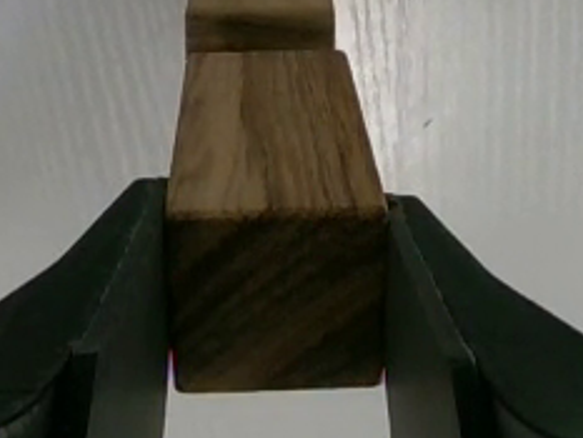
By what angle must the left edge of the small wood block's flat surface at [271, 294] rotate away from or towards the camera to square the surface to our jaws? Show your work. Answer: Normal (right, down, forward): x=0.03, y=0.48, z=-0.88
Line between the fingertips: x=1.00, y=-0.01, z=0.01
Result: Turn it away from the camera by 1 deg.
